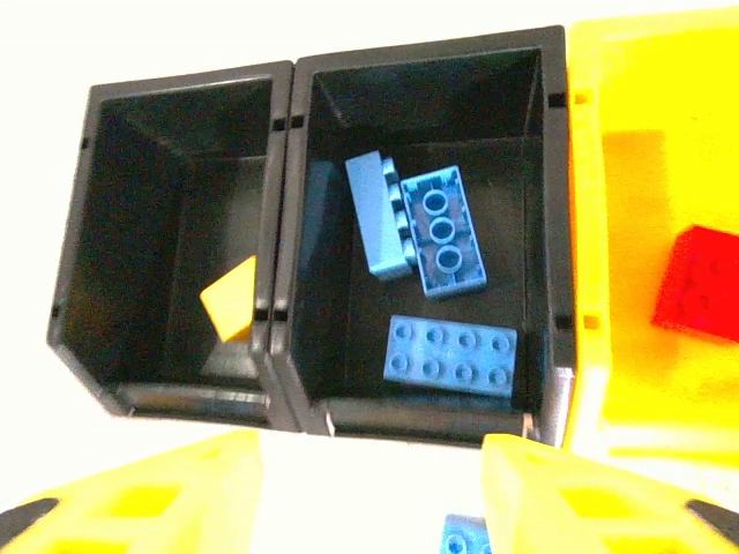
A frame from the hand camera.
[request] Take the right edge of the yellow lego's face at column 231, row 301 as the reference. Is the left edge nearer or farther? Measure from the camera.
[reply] Farther.
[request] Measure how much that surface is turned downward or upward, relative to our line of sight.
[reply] 12 deg up.
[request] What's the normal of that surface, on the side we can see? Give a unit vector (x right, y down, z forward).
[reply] x=-0.27, y=-0.23, z=-0.94
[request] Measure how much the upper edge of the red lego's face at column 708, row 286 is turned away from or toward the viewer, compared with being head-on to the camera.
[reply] 11 deg away.
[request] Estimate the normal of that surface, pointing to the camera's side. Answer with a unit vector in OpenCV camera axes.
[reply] x=-0.26, y=-0.20, z=-0.95
